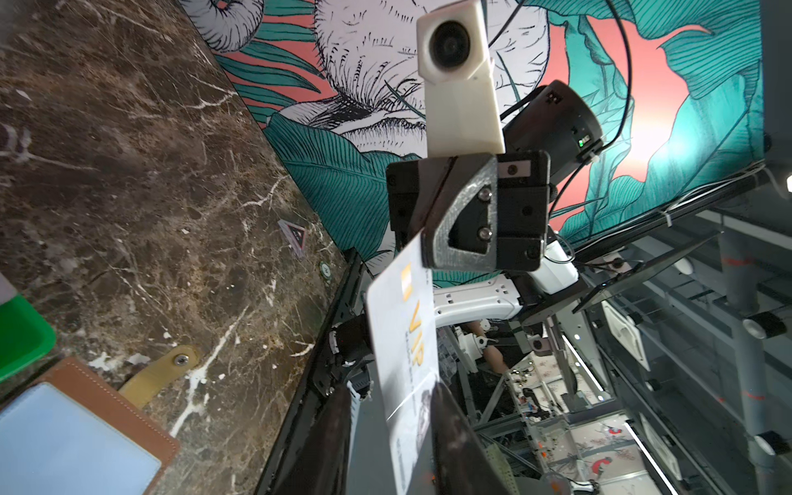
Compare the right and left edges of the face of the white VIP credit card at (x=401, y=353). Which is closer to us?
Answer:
the left edge
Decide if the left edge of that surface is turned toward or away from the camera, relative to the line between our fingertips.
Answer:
toward the camera
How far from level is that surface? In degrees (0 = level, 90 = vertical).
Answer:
29 degrees
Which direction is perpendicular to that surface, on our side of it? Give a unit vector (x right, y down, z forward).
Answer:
(0.90, 0.02, -0.44)
